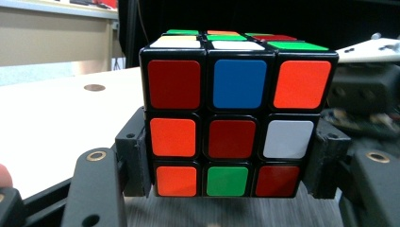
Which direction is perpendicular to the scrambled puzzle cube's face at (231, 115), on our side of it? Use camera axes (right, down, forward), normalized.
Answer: (0.01, 0.41, -0.91)
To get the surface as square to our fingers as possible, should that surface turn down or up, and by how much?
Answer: Turn it up by 7°
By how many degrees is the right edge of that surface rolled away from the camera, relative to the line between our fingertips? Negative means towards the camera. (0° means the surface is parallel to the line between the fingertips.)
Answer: 1
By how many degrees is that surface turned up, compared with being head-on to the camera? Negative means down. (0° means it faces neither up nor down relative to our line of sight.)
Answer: -25
